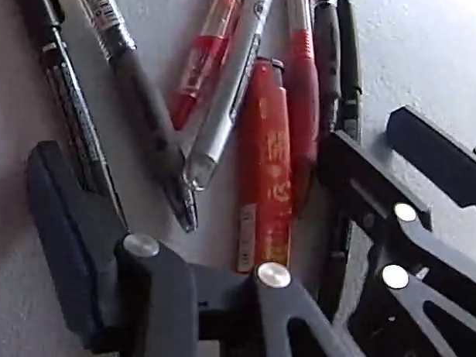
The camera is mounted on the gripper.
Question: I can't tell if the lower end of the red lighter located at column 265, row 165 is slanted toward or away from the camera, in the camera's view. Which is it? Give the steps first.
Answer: Ends: lower column 261, row 273; upper column 258, row 58
Axis, upper to lower (right, down, forward): x=0.03, y=0.97, z=-0.24
Result: toward the camera

